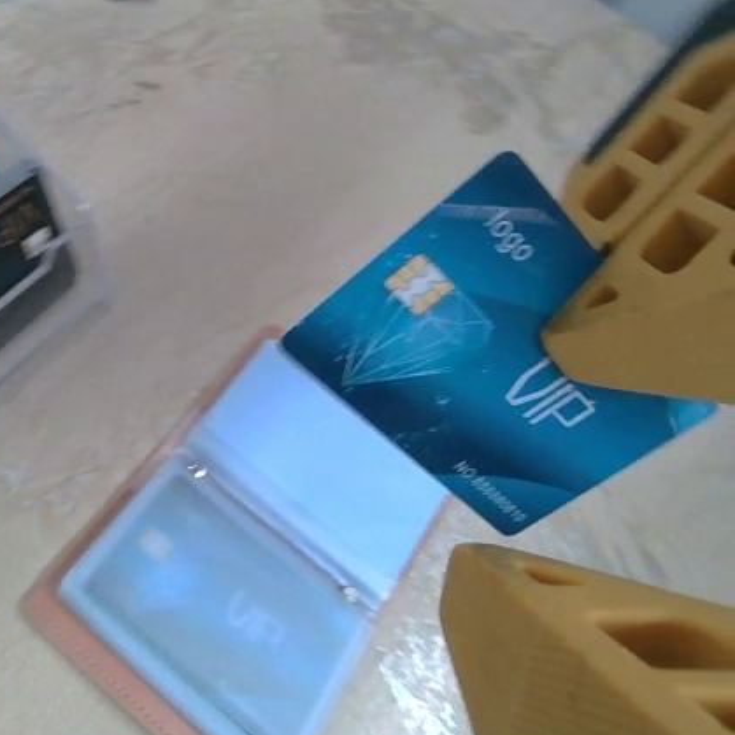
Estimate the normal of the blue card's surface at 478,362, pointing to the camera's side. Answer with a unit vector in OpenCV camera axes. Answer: (0.23, 0.51, -0.83)
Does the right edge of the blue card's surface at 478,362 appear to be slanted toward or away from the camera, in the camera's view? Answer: away from the camera
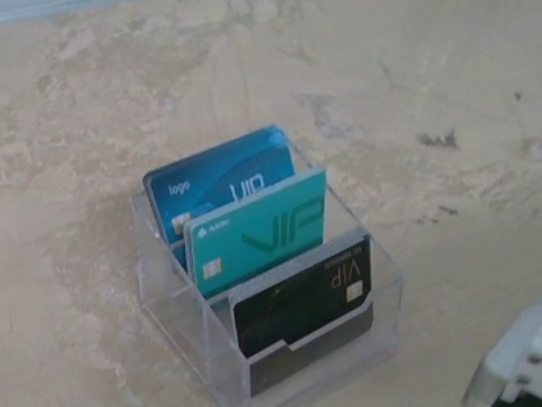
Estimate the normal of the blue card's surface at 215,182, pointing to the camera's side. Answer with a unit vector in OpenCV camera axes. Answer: (0.61, -0.07, -0.79)
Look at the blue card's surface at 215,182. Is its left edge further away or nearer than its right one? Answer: nearer
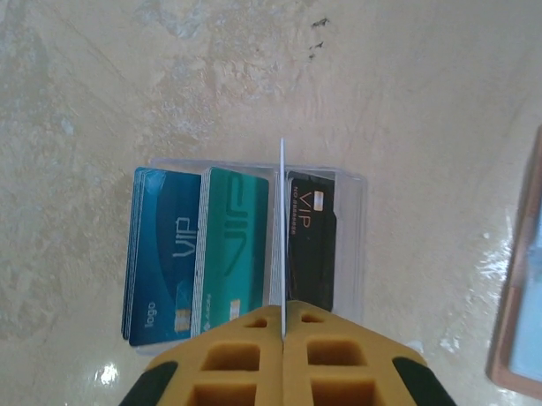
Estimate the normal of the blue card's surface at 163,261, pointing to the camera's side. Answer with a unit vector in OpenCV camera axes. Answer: (0.49, -0.02, -0.87)
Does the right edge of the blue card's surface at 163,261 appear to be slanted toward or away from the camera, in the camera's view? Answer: away from the camera
